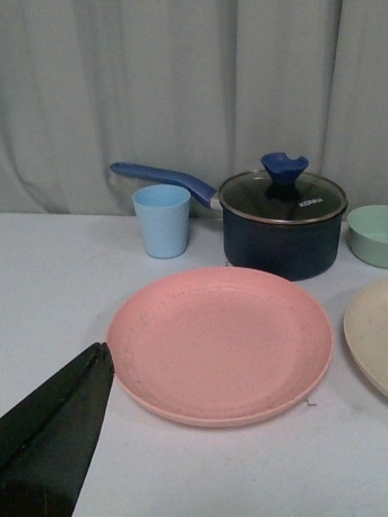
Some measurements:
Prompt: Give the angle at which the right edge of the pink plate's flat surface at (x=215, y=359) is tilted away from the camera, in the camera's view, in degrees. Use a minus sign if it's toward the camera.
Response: -2

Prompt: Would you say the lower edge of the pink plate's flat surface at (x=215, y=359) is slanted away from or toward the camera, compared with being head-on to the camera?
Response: toward the camera

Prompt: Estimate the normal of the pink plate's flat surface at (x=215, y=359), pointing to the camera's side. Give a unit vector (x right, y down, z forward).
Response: (-0.04, -0.85, -0.53)

